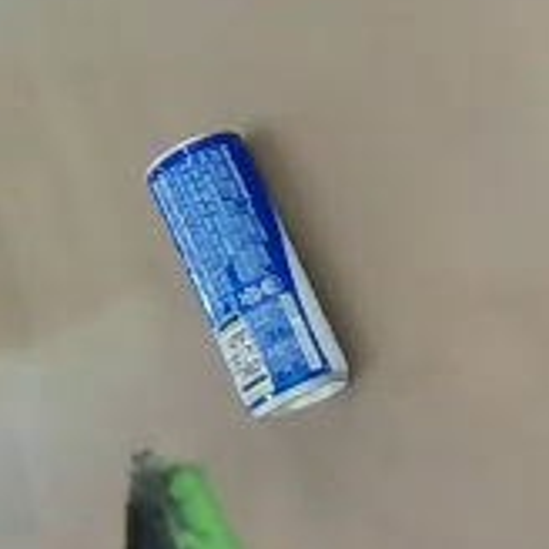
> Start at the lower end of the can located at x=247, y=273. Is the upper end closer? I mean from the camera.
no
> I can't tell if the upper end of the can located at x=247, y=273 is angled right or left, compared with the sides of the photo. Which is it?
left
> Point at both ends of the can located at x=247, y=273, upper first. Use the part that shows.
x=188, y=141 and x=302, y=407
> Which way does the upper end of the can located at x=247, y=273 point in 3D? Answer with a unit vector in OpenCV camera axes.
[-0.40, -0.89, 0.24]
